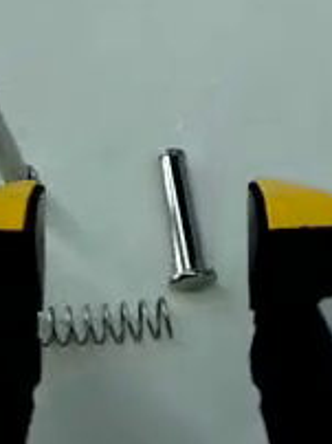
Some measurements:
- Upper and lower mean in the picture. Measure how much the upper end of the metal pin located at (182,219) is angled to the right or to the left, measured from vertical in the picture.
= 9° to the left.
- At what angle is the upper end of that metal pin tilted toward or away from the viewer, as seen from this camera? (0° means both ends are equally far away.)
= 29° away from the viewer.
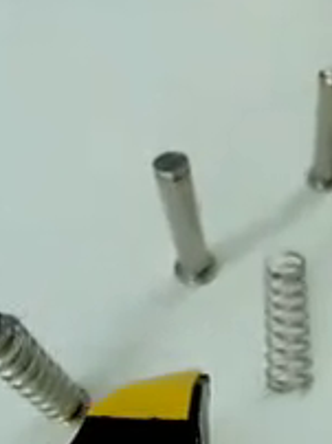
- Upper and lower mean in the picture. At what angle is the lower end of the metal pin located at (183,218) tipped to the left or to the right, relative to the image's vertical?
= 14° to the right.
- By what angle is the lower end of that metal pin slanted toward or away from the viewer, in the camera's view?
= 49° away from the viewer.
